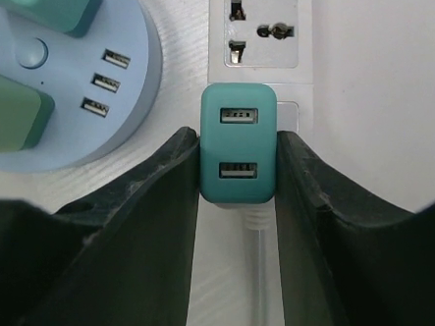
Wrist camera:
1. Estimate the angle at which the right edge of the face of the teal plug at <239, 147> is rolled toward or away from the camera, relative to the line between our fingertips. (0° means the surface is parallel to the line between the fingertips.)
2° away.
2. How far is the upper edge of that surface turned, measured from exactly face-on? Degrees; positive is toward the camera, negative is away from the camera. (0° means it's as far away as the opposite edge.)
4
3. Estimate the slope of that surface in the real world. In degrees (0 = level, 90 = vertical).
1°.
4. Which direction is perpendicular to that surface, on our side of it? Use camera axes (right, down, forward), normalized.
x=-0.03, y=0.11, z=-0.99
